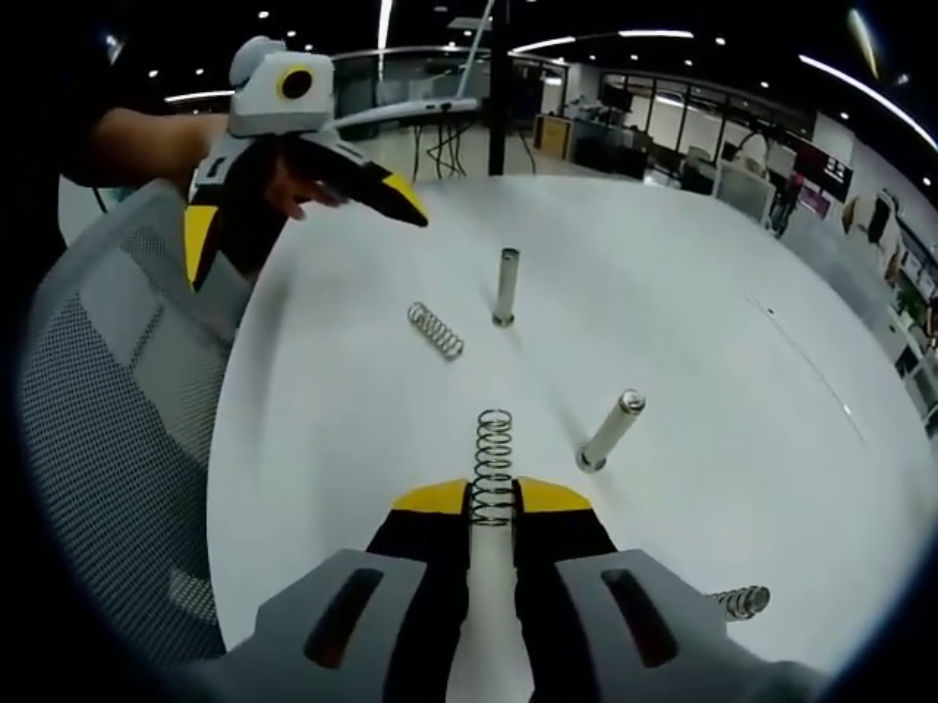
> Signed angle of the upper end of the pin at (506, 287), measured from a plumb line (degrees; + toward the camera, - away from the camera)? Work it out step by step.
Ends: upper (511, 247); lower (502, 326)
Axis, lower to upper (right, down, forward): x=0.01, y=-0.68, z=-0.73
Up: x=0.01, y=-0.70, z=-0.71
Result: 2
